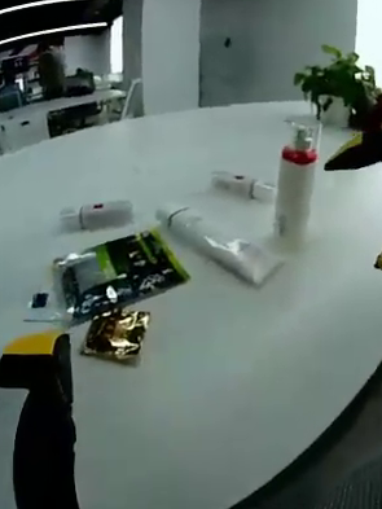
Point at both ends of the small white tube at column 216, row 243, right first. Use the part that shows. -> column 274, row 277 and column 159, row 207
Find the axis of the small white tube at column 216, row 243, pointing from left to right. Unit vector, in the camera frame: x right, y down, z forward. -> [0.71, 0.48, -0.51]
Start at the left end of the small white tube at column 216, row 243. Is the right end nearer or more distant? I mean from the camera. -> Nearer.
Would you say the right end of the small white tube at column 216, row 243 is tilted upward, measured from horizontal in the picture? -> No.
